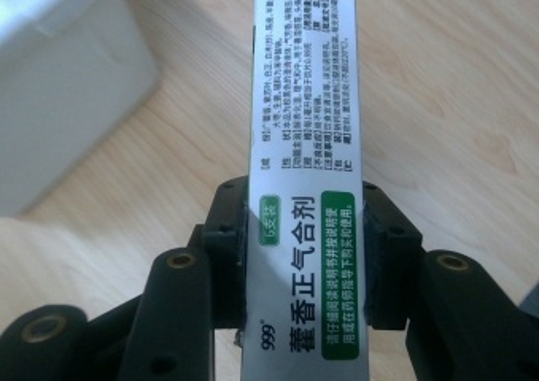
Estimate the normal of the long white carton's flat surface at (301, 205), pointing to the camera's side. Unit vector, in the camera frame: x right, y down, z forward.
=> x=0.04, y=-0.23, z=-0.97
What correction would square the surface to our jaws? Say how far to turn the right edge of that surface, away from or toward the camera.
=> turn it toward the camera by 1°
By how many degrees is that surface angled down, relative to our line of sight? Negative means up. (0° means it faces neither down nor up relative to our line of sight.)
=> -11
